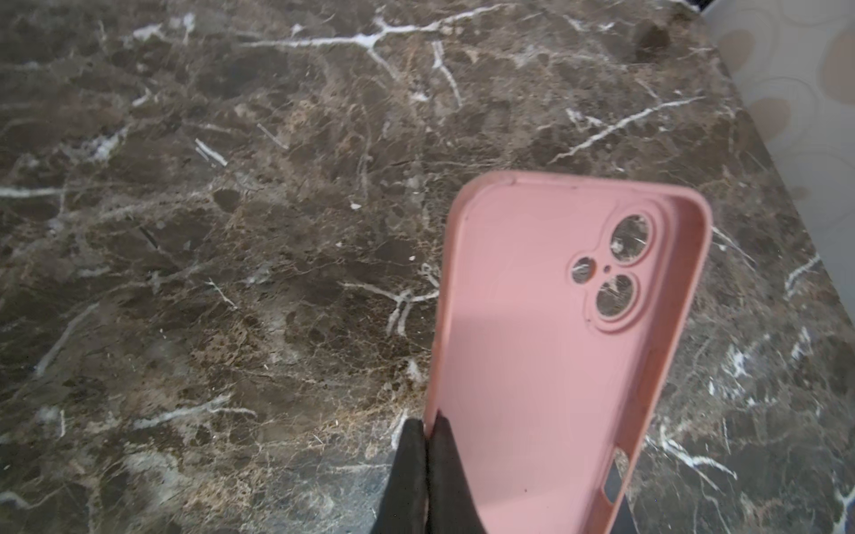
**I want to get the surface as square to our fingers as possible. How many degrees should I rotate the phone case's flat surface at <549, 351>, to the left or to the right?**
Turn it 9 degrees left.

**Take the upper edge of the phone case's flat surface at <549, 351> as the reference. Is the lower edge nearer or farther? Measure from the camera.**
Farther.

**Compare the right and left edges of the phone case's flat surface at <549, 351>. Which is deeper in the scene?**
Right.

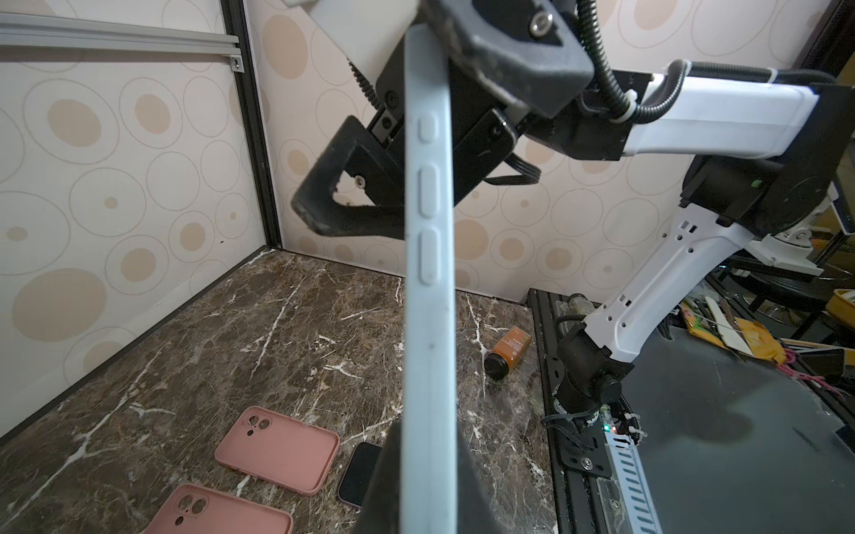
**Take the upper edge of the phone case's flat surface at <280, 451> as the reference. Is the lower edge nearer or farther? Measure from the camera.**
Nearer.

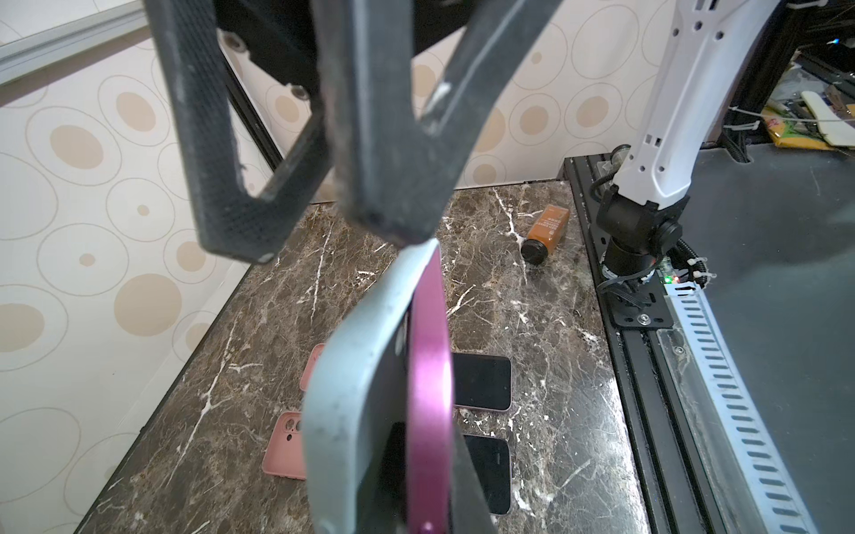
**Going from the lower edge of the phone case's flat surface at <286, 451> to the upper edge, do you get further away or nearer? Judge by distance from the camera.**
Further away.

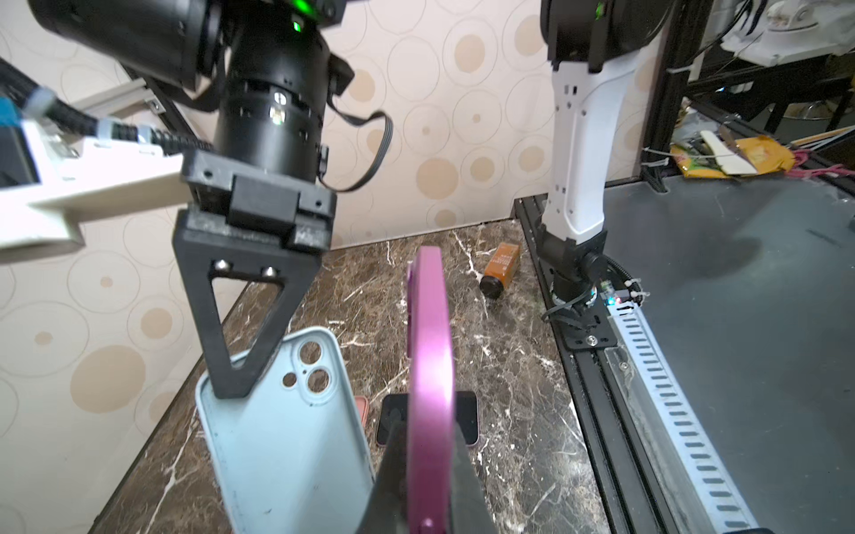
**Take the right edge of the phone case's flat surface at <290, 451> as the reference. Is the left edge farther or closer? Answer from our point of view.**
Closer.

